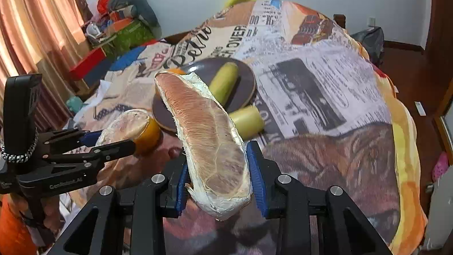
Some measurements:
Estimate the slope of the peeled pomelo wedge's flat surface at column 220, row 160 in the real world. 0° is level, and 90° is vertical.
29 deg
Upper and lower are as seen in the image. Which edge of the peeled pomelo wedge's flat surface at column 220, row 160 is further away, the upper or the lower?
The upper edge
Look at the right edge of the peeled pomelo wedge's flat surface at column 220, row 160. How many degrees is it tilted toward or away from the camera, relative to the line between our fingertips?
Away from the camera by 15 deg
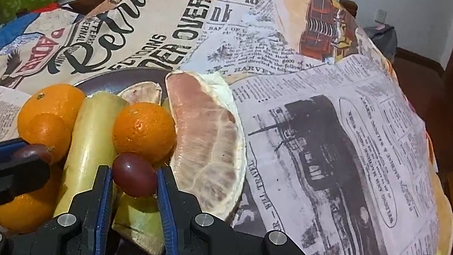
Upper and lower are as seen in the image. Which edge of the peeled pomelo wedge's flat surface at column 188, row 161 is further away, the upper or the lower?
The upper edge
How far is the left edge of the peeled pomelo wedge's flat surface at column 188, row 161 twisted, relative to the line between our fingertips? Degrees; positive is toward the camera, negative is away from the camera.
5
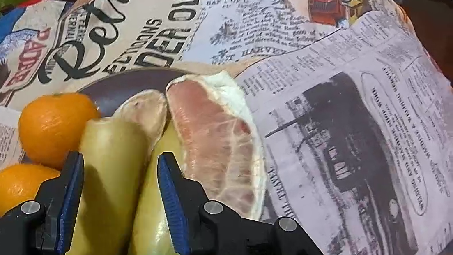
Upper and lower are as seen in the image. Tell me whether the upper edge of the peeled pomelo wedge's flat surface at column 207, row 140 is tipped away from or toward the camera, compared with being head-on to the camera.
Away from the camera
